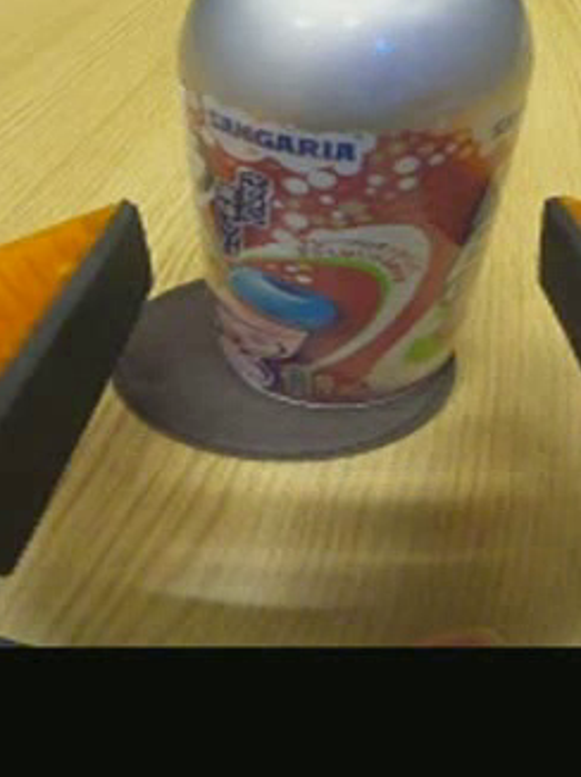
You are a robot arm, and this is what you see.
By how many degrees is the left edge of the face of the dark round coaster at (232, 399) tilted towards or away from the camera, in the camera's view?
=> 4 degrees away from the camera
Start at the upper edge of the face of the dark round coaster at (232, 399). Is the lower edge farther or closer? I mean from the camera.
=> closer
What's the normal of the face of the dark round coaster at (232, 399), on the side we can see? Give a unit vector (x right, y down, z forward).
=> [-0.02, -0.54, -0.84]
